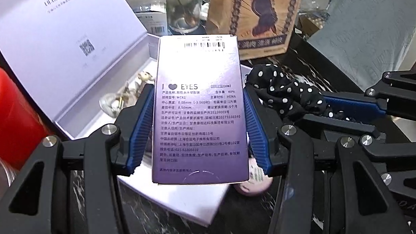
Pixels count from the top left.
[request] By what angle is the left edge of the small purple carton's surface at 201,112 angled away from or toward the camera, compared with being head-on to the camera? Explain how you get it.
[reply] Normal (right, down, forward): x=0.08, y=-0.18, z=-0.98
Result: toward by 3 deg
